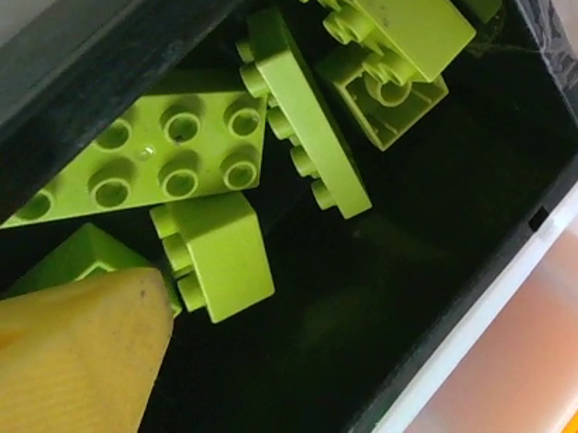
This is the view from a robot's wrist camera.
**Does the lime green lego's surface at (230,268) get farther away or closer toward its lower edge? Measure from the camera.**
Farther away

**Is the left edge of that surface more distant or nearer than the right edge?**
Nearer

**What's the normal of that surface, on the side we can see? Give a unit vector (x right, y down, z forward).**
x=0.40, y=0.48, z=-0.78

